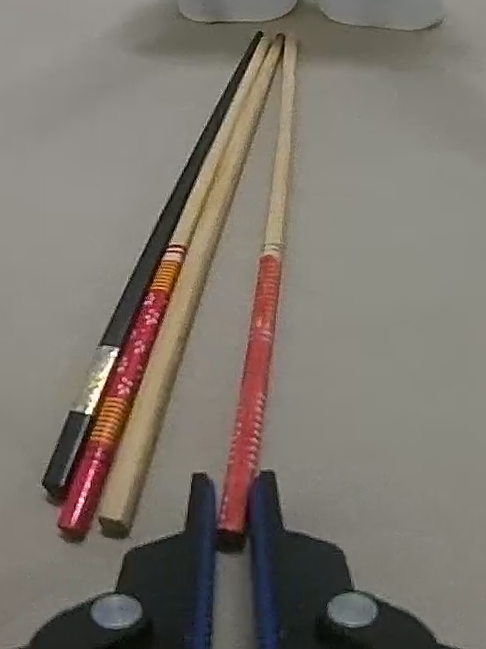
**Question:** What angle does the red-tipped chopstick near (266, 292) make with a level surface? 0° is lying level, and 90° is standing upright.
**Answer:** 1°.

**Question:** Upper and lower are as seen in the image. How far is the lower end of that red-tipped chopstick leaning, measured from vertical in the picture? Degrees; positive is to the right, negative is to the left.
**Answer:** -7

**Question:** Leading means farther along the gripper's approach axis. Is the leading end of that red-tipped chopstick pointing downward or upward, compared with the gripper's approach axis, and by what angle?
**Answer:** 37° up.

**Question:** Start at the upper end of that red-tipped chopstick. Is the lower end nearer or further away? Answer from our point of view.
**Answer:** Nearer.

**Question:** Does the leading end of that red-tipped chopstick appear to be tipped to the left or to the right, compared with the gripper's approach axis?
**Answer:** Right.

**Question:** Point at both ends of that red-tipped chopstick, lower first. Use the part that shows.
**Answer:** (231, 549) and (297, 36)

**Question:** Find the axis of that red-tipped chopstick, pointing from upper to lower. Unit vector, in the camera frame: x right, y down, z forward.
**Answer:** (-0.12, 0.76, -0.64)

